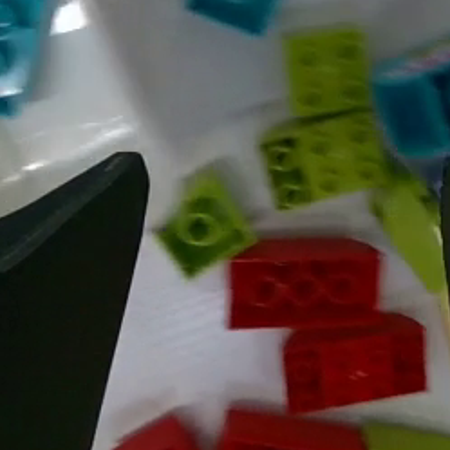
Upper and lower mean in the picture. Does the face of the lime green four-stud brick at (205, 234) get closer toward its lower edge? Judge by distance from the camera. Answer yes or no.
no
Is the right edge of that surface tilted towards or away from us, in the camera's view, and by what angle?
0°
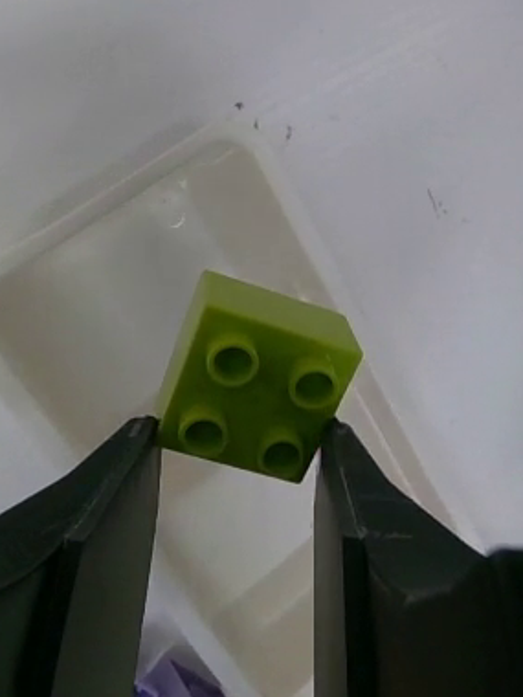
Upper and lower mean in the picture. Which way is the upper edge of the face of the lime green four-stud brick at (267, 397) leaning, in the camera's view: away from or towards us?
towards
